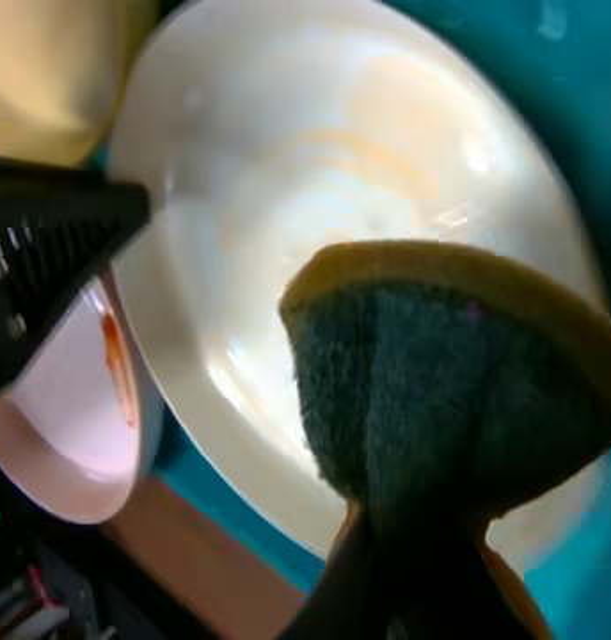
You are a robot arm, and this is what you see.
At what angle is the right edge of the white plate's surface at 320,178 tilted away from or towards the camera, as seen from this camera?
towards the camera by 40 degrees
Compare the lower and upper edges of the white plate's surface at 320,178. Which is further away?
the lower edge
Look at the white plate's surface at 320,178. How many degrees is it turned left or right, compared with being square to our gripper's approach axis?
left by 31 degrees
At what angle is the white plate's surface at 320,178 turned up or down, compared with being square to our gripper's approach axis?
down by 1 degree
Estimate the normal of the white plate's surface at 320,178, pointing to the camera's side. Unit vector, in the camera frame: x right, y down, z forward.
[-0.65, 0.37, -0.67]
